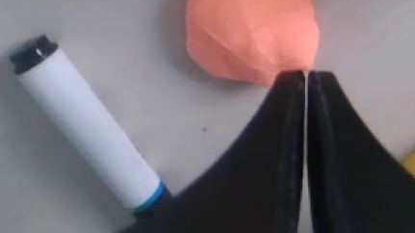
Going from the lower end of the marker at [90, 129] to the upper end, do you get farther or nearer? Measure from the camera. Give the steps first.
Ends: upper [22, 45]; lower [157, 212]
Axis, lower to upper (right, down, forward): x=-0.53, y=-0.73, z=-0.42
Result: Nearer
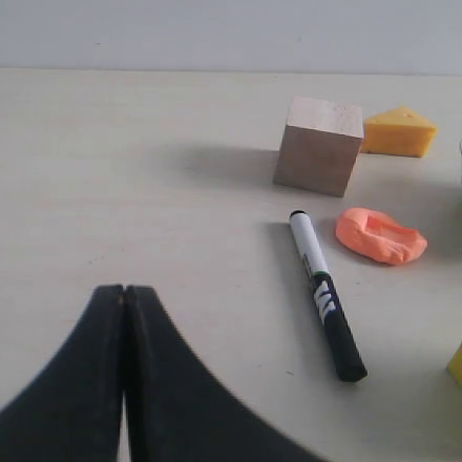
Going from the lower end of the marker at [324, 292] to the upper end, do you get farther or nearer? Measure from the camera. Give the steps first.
Ends: upper [297, 210]; lower [354, 382]
Axis, lower to upper (right, down, forward): x=-0.09, y=-0.65, z=0.75
Result: Farther
